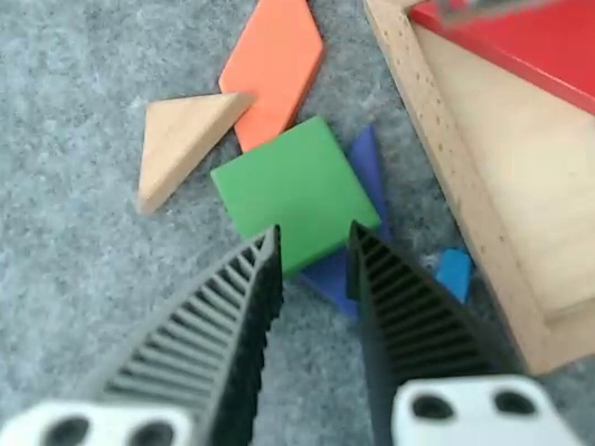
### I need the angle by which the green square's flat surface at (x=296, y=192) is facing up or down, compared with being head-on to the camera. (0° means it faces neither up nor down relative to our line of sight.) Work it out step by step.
Normal (right, down, forward): x=-0.16, y=-0.12, z=-0.98
Result: Up by 10°

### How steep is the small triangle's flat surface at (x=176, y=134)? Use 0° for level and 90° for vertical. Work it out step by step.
Normal (right, down, forward): x=-0.38, y=-0.18, z=-0.91
Up: x=-0.14, y=-0.13, z=-0.98
Result: 15°

